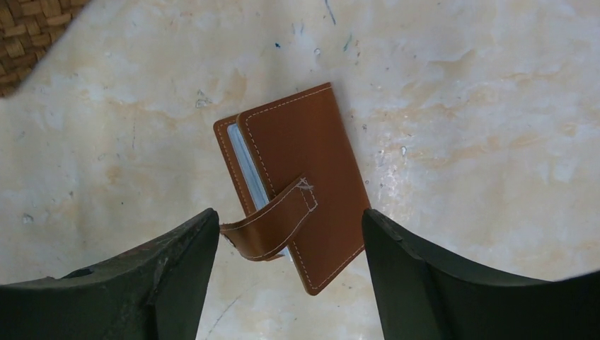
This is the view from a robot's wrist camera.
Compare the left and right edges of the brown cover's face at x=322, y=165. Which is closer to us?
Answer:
left
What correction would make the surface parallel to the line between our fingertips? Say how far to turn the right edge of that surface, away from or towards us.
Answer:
turn it 41 degrees towards us
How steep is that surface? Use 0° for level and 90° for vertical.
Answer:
51 degrees
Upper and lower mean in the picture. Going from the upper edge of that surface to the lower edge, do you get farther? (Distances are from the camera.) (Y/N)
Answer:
N
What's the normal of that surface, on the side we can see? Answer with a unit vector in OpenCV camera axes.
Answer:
(0.67, -0.14, -0.73)
